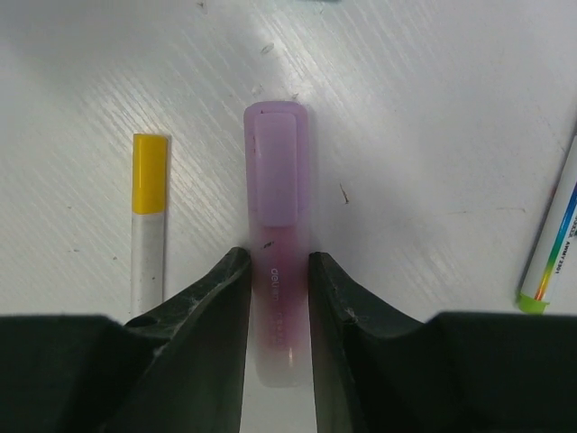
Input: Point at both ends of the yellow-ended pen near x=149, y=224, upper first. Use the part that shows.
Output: x=151, y=134 and x=147, y=315
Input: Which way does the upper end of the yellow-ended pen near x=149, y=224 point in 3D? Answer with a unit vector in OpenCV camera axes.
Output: (0.14, -0.94, -0.31)
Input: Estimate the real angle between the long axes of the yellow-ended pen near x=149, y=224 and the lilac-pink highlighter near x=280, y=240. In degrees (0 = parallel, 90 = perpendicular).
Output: 9 deg
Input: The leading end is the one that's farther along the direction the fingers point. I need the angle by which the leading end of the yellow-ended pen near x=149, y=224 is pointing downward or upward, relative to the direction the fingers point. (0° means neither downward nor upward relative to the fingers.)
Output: up by 58 deg
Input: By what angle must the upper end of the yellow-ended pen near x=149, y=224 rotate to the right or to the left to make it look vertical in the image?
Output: turn it left by 1 deg
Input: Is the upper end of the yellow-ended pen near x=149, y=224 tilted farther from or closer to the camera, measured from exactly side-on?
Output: closer
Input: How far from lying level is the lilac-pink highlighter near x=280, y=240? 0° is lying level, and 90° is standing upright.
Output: 1 deg
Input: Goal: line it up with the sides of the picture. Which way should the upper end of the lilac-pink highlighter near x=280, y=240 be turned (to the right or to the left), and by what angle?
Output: 0 deg
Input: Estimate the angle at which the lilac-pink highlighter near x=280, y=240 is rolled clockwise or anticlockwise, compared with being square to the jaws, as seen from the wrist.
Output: anticlockwise by 1 deg
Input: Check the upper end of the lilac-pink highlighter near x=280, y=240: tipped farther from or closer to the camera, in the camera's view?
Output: closer
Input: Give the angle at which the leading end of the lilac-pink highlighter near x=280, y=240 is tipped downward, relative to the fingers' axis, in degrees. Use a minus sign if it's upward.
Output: -55
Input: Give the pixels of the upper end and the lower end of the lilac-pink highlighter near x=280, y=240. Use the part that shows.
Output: x=279, y=102 and x=281, y=385
